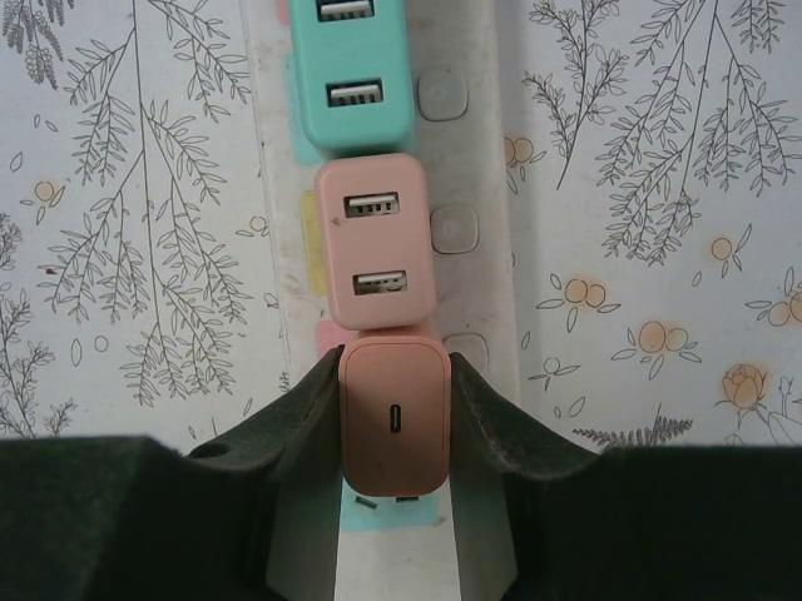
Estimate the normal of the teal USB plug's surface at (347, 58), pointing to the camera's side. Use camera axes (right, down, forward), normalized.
x=-0.07, y=0.16, z=-0.98
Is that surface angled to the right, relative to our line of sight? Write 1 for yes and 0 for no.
0
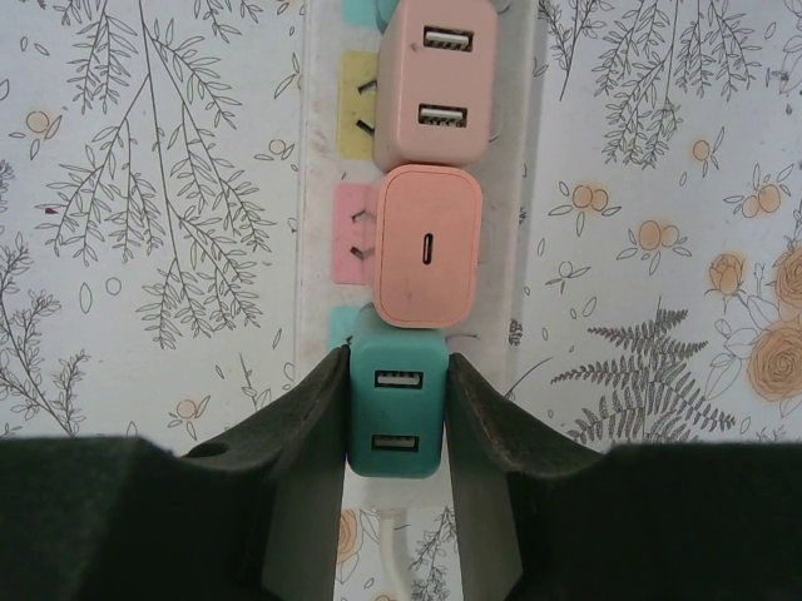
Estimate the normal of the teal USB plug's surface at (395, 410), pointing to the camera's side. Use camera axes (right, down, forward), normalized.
x=0.07, y=0.14, z=-0.99
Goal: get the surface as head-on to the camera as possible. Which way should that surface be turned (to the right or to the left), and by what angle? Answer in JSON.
{"turn": "left", "degrees": 4}
